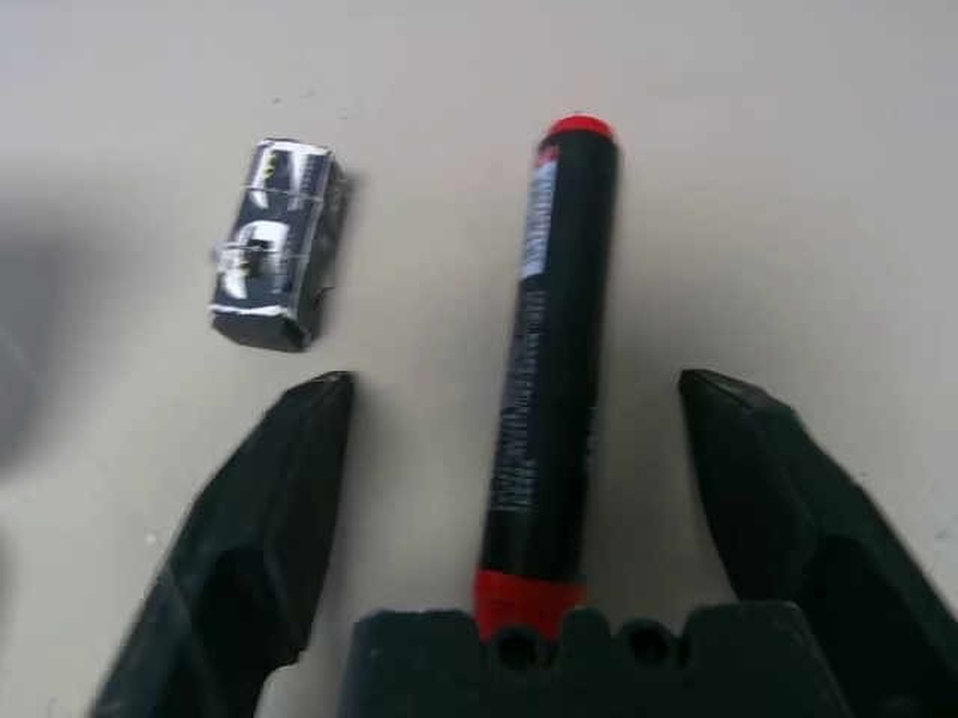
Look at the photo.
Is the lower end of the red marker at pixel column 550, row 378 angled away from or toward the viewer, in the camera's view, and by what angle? Toward the viewer by 14 degrees
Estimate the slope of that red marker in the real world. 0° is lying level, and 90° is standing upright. 4 degrees
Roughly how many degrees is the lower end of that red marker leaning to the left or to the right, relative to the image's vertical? To the left by 6 degrees
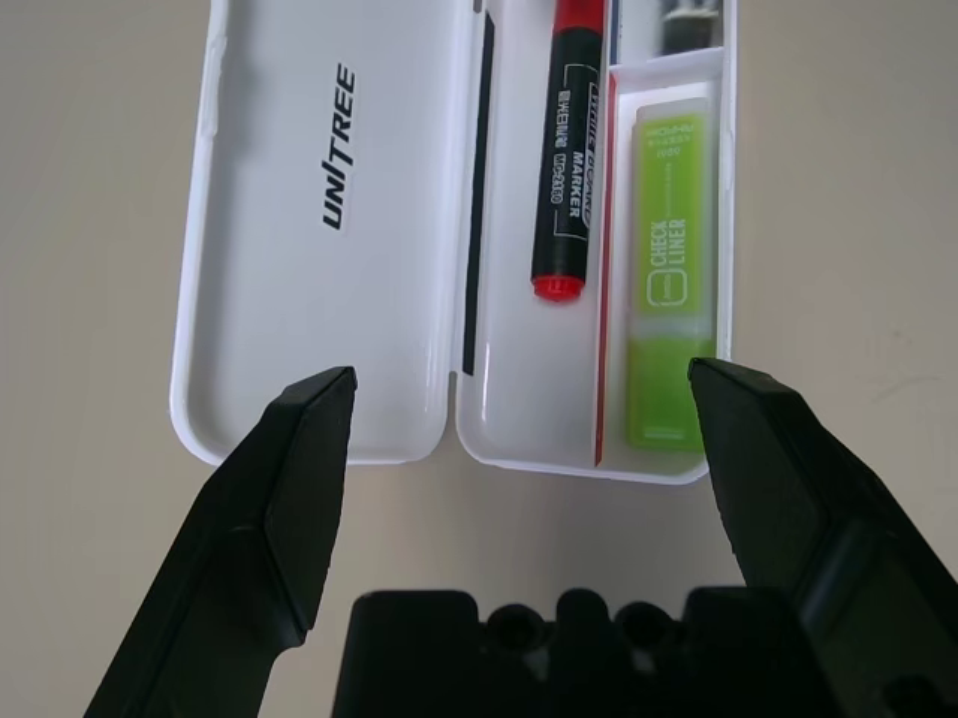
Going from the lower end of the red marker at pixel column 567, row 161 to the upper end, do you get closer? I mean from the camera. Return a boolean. False
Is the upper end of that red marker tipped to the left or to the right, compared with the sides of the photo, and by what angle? To the right by 5 degrees
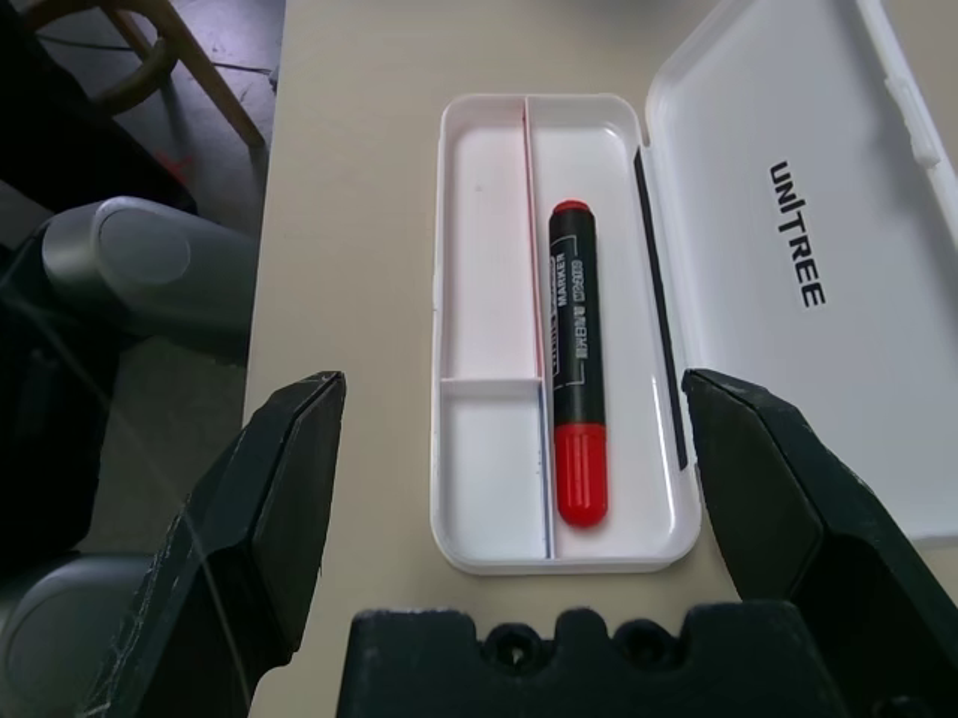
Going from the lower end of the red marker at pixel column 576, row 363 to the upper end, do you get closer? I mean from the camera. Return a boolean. False
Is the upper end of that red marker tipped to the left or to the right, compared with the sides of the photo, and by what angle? To the left by 3 degrees
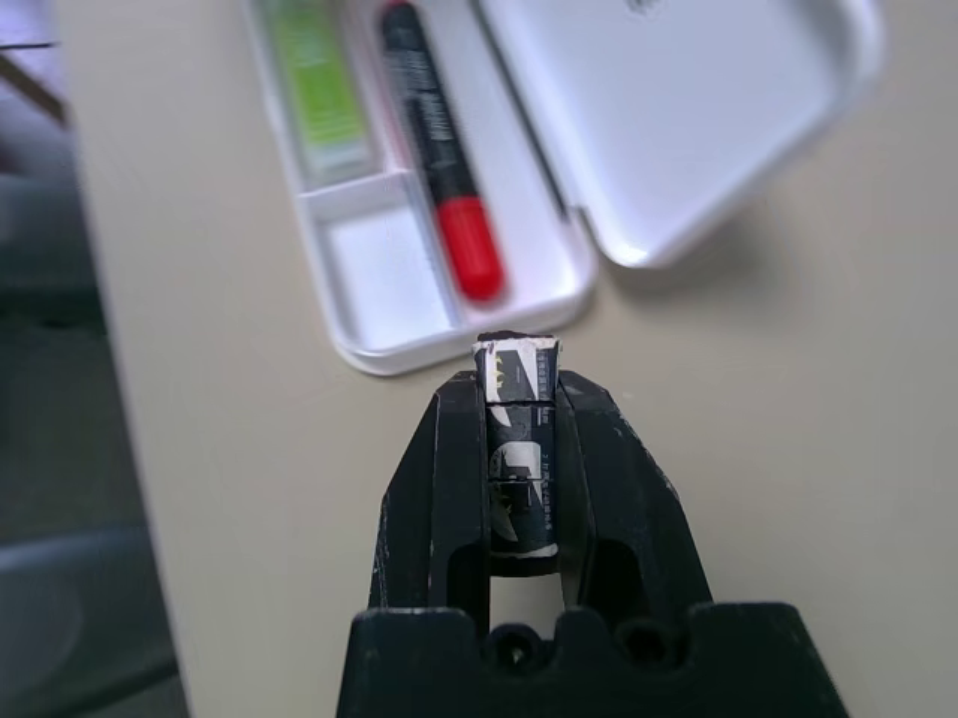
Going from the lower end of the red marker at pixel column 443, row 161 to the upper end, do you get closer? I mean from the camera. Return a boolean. False
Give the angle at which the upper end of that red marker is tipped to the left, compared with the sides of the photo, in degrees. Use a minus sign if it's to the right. 18
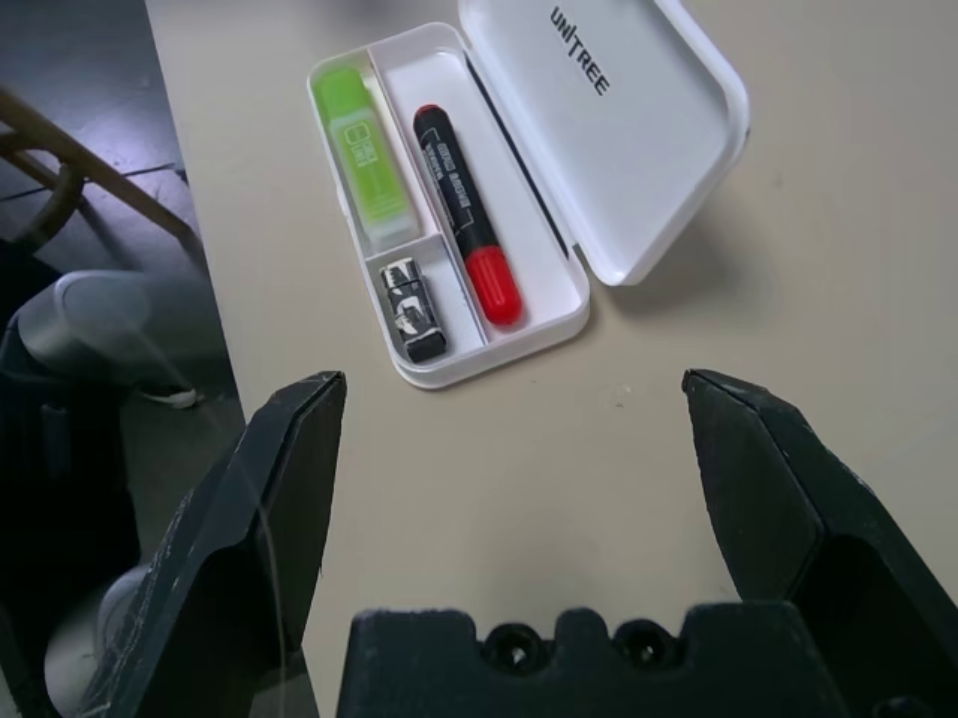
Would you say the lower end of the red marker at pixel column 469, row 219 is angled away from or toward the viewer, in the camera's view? Toward the viewer
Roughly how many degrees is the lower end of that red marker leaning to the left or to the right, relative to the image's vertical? To the right by 20 degrees
